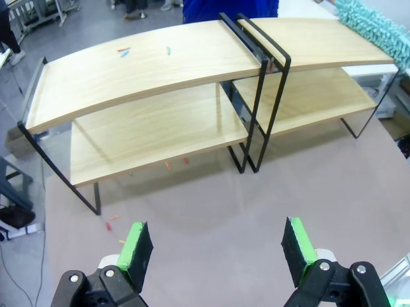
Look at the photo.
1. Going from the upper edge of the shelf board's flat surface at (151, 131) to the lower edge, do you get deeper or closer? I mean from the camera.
closer
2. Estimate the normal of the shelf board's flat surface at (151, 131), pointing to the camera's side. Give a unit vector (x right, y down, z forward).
(-0.01, -0.56, -0.83)
